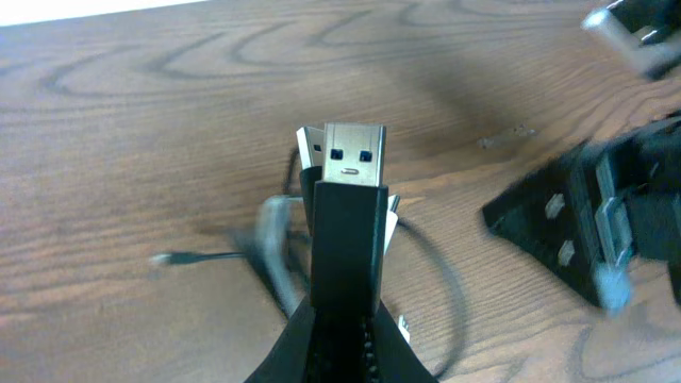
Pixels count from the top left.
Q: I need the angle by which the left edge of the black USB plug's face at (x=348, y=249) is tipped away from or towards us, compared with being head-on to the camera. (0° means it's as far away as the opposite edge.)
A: away from us by 6 degrees
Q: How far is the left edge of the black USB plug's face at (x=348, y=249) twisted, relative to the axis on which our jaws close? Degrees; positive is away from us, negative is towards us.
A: 7
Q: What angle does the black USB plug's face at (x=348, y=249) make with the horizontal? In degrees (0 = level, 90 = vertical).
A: 27 degrees
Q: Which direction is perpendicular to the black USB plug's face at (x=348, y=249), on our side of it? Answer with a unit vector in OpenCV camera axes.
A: (-0.13, -0.01, -0.99)
